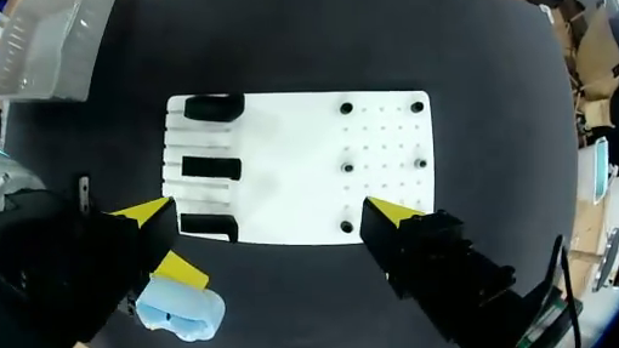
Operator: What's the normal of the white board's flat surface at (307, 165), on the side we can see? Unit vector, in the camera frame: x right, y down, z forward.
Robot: [0.02, 0.03, -1.00]
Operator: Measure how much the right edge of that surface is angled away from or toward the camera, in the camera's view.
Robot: away by 1°
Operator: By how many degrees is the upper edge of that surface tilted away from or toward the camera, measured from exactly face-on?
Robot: 0°
